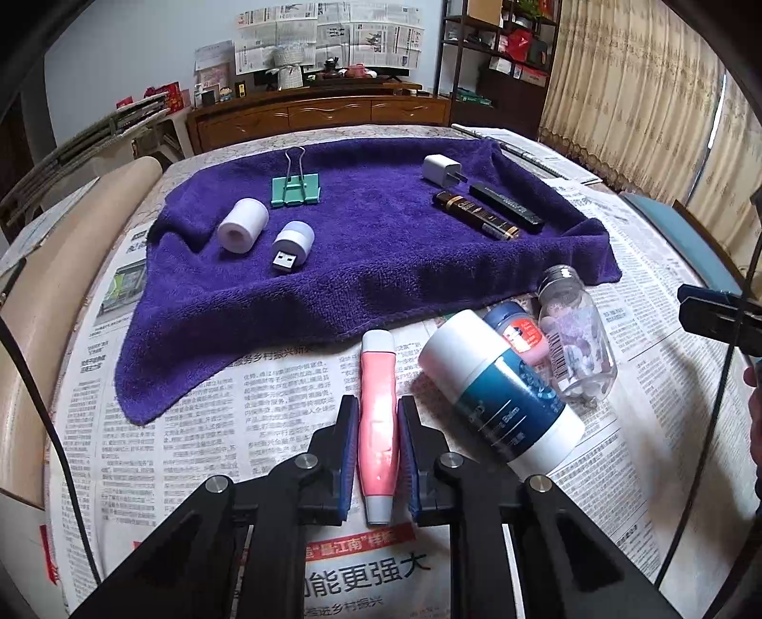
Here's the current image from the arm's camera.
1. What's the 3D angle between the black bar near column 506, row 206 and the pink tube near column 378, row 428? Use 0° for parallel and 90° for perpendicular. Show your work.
Ends: left column 470, row 185; right column 541, row 228
Axis, right to left (right, down, forward): [-0.62, -0.61, 0.49]
Other ends: upper column 379, row 329; lower column 377, row 526
Other axis, lower to upper: [0.00, -0.78, 0.62]
Result: 38 deg
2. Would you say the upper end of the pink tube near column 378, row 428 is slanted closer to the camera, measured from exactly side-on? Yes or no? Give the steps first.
Ends: upper column 379, row 329; lower column 377, row 526
Axis, lower to upper (right, down, forward): [0.00, -0.78, 0.62]
Result: No
